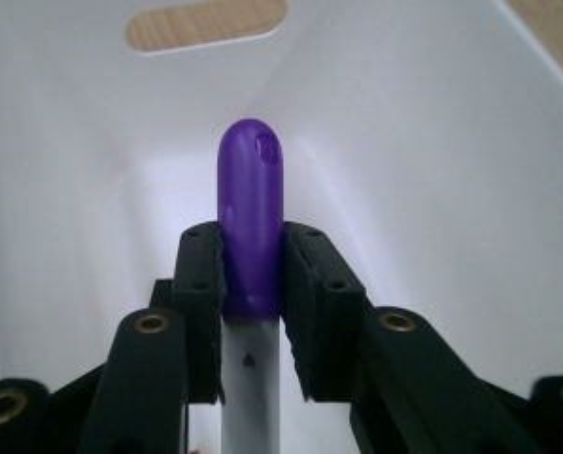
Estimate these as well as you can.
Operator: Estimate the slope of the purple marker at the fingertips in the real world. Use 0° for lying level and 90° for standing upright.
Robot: 13°.
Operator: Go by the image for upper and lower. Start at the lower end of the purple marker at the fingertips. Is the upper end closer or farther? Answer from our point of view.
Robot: Farther.
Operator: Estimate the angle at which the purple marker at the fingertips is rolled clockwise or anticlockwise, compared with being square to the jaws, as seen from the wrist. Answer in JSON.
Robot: {"direction": "anticlockwise", "degrees": 1}
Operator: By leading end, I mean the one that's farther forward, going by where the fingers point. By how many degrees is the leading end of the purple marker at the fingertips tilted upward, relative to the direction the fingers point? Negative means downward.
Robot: 62
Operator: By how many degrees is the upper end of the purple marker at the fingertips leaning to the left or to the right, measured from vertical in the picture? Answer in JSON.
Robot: {"direction": "left", "degrees": 2}
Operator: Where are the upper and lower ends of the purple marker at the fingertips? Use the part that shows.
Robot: <250, 119> and <257, 318>
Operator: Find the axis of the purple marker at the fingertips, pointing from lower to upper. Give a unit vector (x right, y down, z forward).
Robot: [-0.05, -0.98, 0.17]
